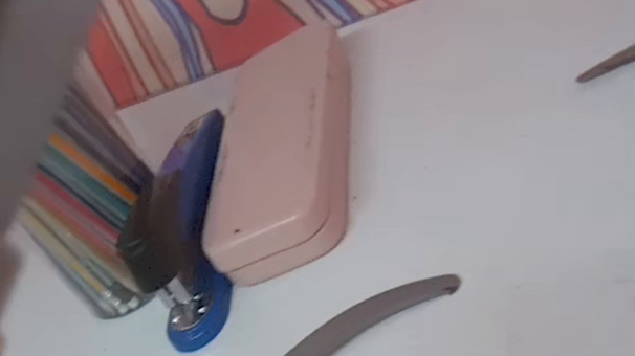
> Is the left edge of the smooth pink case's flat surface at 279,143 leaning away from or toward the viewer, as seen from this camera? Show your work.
Normal (right, down, forward): (-0.43, -0.74, -0.52)
Result: away
